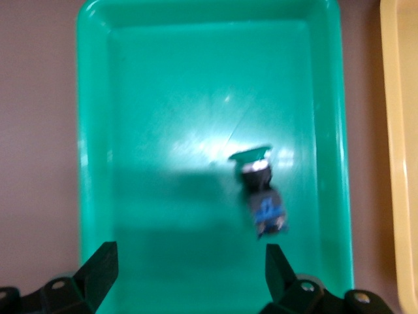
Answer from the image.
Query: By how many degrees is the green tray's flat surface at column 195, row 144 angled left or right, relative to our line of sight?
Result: 4° left
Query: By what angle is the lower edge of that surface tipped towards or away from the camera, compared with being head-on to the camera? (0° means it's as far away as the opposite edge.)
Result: 4° towards the camera
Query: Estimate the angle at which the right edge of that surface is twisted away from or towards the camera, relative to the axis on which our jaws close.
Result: 1° towards the camera
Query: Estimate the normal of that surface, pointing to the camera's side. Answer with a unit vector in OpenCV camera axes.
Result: (-0.02, -0.03, -1.00)
